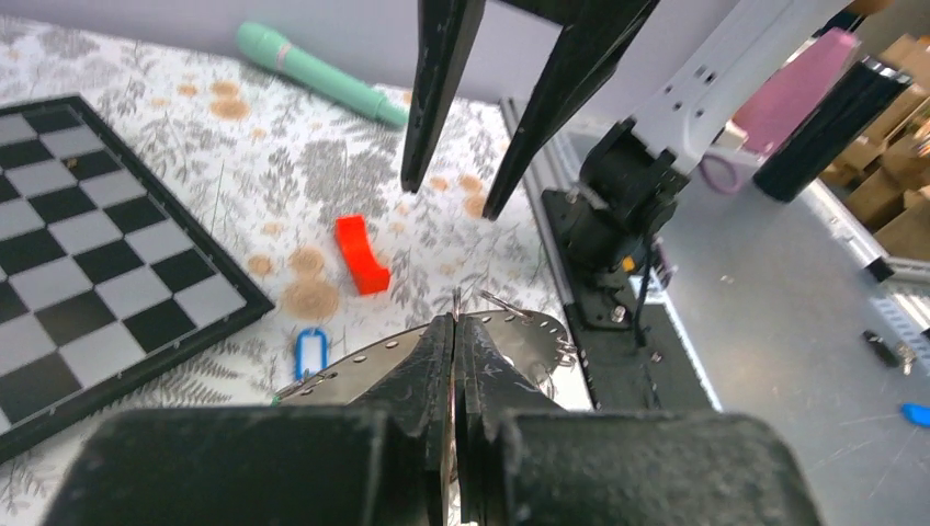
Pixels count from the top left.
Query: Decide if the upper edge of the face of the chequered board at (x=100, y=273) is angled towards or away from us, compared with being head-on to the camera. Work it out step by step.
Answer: Normal (right, down, forward): x=0.26, y=-0.65, z=-0.71
Result: away
